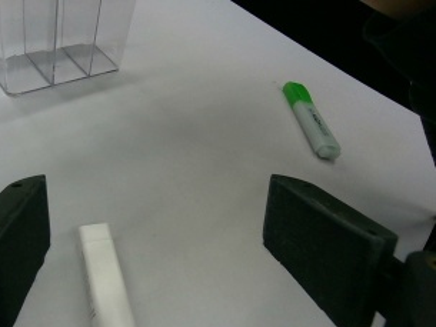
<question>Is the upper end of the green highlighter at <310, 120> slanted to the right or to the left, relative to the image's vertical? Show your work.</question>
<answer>Ends: upper <289, 81>; lower <332, 159>
Result: Left</answer>
